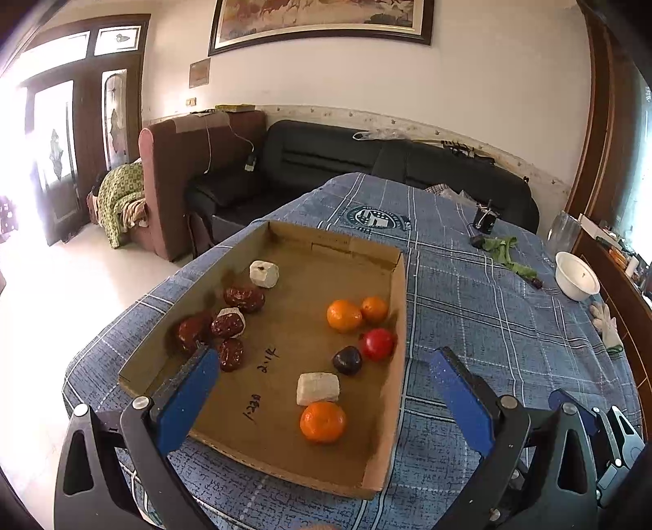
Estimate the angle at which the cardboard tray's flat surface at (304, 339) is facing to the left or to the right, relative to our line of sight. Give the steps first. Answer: Normal (right, down, forward): [0.14, -0.81, -0.56]
Result: 6 degrees to the right
